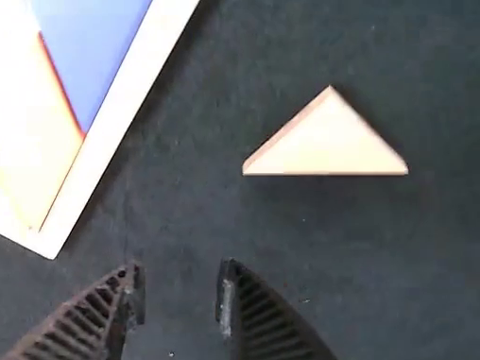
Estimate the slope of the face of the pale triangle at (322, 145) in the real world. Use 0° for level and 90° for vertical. 2°.
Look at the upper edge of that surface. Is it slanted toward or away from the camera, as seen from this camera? Toward.
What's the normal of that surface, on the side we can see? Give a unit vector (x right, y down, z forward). x=-0.02, y=0.55, z=-0.84
